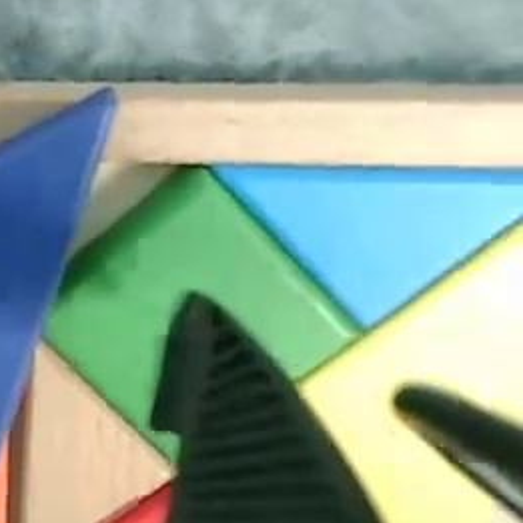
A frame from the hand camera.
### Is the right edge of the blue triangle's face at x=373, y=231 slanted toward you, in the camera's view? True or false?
false

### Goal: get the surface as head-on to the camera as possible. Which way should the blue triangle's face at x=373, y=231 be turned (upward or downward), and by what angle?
turn it upward by 23°

